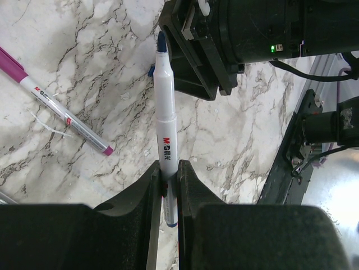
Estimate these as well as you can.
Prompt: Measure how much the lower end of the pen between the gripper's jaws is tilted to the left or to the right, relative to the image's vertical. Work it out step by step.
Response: Ends: lower column 173, row 227; upper column 160, row 31
Result: Right by 4 degrees

